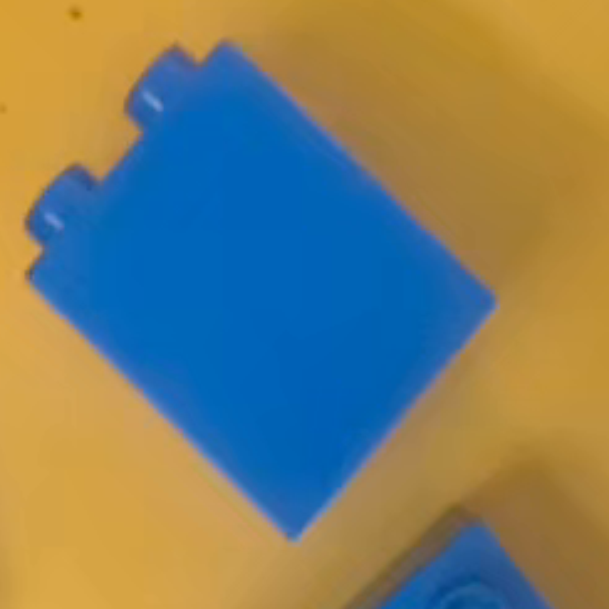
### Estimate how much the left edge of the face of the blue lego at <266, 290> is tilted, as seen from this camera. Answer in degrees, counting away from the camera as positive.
4

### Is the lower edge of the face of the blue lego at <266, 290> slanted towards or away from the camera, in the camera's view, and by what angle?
4 deg towards.

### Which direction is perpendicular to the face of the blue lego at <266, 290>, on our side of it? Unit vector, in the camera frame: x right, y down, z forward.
x=-0.05, y=-0.06, z=-1.00

